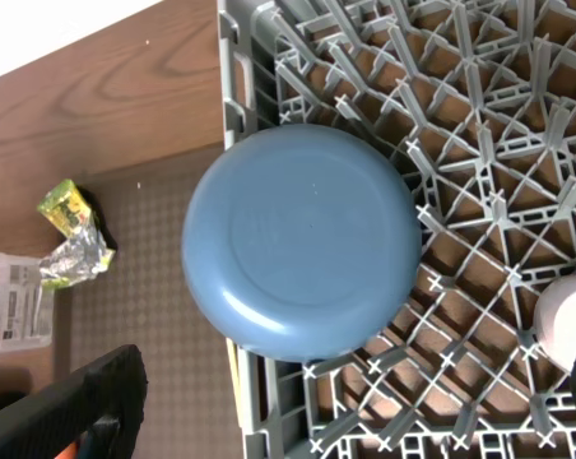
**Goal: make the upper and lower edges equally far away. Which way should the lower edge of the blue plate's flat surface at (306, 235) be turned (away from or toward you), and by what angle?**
turn it away from me by 11°

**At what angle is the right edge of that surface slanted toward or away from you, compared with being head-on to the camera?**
toward me by 1°

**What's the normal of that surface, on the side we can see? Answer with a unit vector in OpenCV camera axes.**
x=-0.05, y=-0.20, z=-0.98

